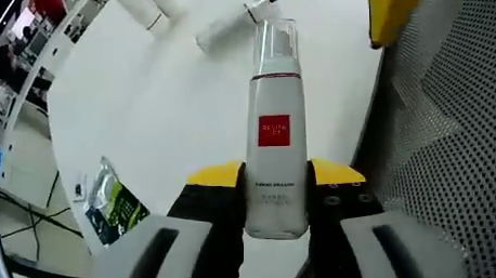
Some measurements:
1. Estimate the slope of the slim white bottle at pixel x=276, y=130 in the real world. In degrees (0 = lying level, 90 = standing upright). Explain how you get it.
Ends: lower x=279, y=239; upper x=273, y=20
Axis, upper to lower (right, down, forward): (-0.02, 0.97, -0.24)
Up: (-0.45, -0.31, -0.84)
Result: 5°
